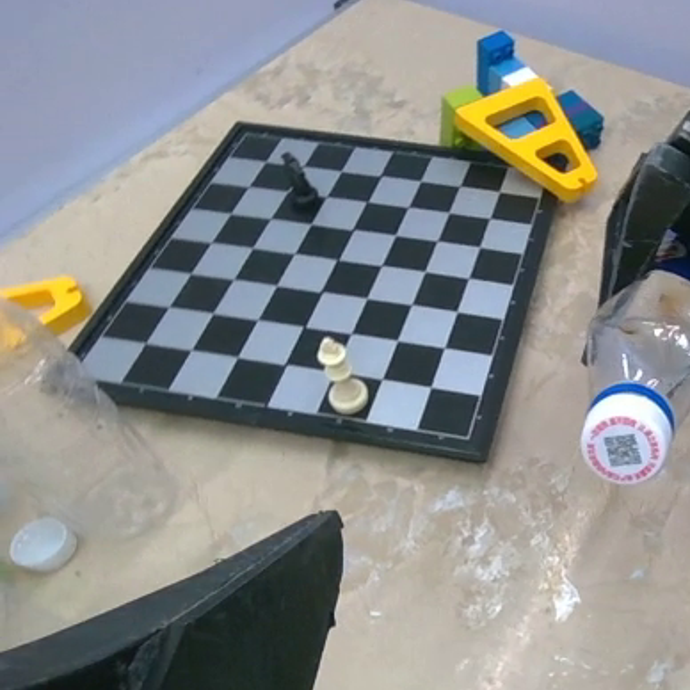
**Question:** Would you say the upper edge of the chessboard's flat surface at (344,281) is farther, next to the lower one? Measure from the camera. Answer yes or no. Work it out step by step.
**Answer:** Normal (right, down, forward): [-0.22, -0.63, -0.74]
Result: yes

